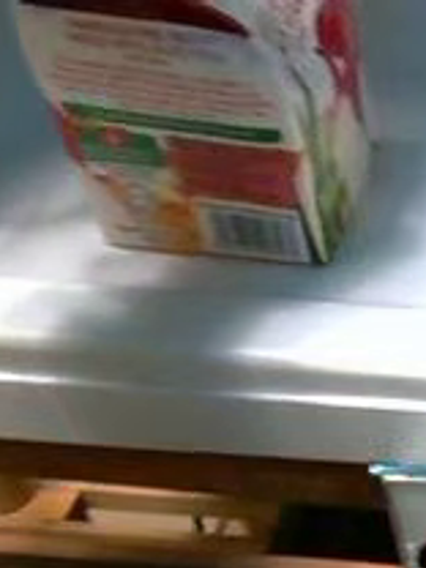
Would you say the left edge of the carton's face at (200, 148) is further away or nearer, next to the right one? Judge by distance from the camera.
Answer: Further away.
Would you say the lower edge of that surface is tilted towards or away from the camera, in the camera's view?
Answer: Away.
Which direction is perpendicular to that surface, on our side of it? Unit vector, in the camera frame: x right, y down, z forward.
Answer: [-0.28, 0.64, -0.71]
